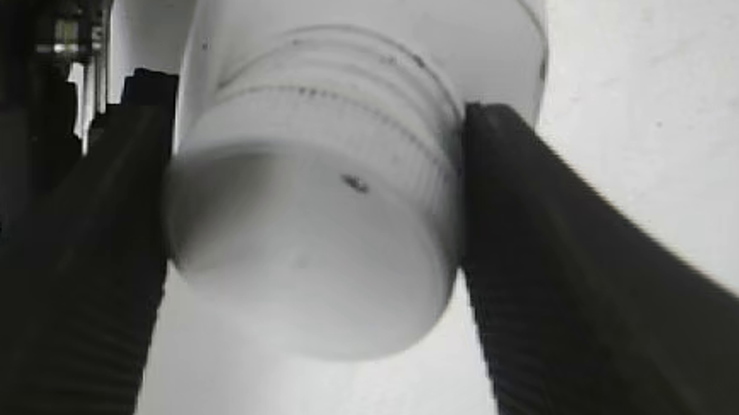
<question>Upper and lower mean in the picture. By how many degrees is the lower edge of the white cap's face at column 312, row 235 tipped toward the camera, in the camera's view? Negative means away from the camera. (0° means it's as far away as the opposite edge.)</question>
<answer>-34</answer>
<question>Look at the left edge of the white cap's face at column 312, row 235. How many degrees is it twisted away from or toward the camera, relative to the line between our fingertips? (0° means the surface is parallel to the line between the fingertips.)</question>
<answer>Away from the camera by 13 degrees.</answer>
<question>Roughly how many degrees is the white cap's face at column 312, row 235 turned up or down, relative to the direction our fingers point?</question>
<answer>Up by 6 degrees.</answer>
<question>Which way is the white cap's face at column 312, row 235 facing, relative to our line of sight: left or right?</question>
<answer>Left.</answer>
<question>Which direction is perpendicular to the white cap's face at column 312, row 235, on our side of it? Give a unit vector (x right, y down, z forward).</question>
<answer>[-0.16, 0.53, -0.84]</answer>
